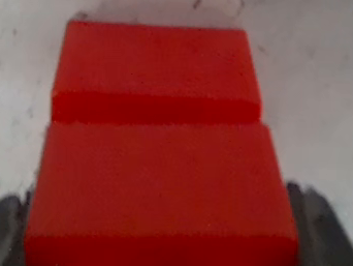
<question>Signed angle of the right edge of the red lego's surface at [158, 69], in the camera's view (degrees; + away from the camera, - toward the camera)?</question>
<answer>5</answer>
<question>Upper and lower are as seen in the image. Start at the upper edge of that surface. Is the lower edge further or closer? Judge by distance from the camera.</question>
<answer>Closer.</answer>
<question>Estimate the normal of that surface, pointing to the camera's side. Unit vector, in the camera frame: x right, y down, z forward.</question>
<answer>x=0.06, y=-0.81, z=-0.58</answer>
